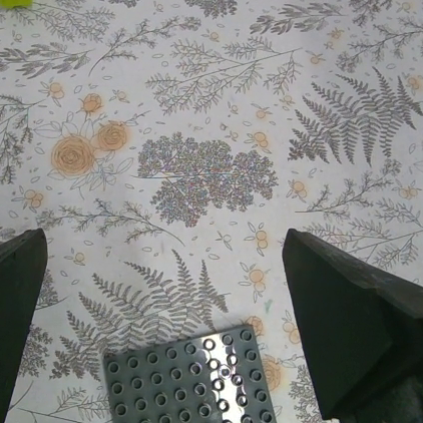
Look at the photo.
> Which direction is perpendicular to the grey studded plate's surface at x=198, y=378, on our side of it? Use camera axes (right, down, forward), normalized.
[0.17, -0.21, -0.96]
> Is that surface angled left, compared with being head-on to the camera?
No.
